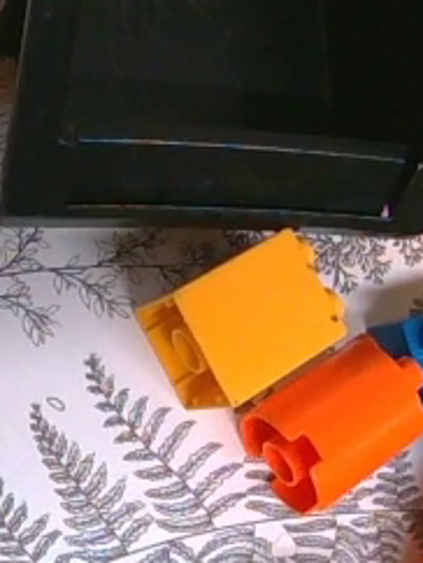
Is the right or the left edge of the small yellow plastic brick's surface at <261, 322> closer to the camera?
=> the left edge
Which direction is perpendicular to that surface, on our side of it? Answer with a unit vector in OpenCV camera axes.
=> [0.39, -0.16, -0.91]
